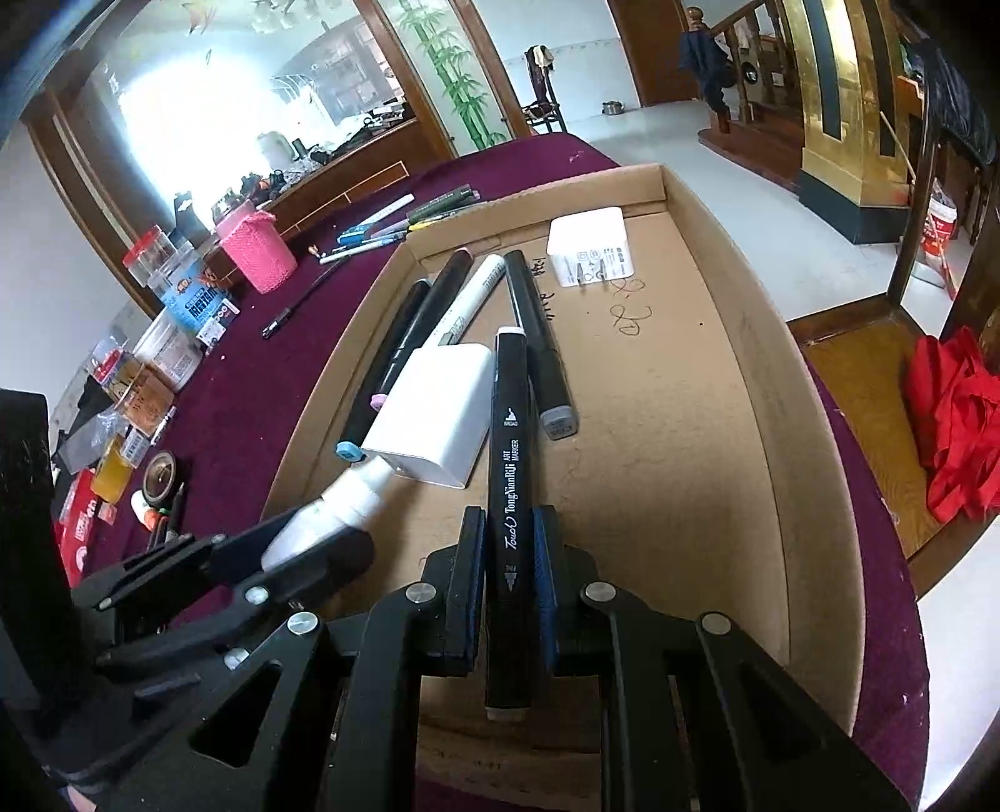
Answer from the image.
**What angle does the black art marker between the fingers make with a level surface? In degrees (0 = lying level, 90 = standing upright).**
1°.

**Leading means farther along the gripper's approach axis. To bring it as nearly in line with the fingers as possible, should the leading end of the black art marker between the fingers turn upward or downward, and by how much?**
Turn it down by 40°.

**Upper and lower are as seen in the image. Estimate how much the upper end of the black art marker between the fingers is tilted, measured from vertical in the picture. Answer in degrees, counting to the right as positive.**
0

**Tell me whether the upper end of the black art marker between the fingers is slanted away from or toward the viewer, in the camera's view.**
Away.

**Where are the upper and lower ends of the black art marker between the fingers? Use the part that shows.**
(511, 326) and (508, 720)

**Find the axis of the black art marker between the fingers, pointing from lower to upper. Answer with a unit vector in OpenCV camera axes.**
[0.02, -0.79, 0.61]

